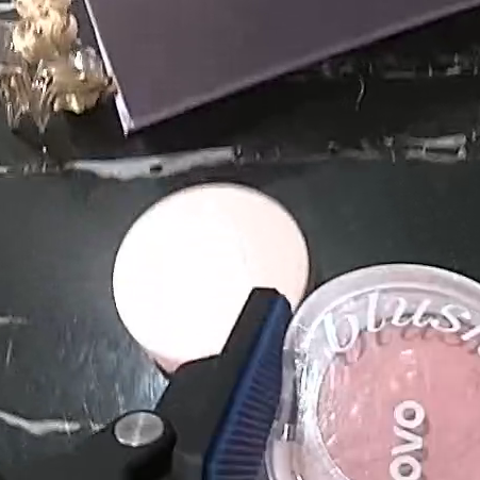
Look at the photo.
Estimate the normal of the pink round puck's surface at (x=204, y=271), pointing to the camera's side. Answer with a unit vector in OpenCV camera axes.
(-0.16, -0.54, -0.83)
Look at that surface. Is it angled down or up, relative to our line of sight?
up
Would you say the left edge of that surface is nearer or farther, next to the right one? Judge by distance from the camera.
farther
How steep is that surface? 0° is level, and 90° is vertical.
2 deg
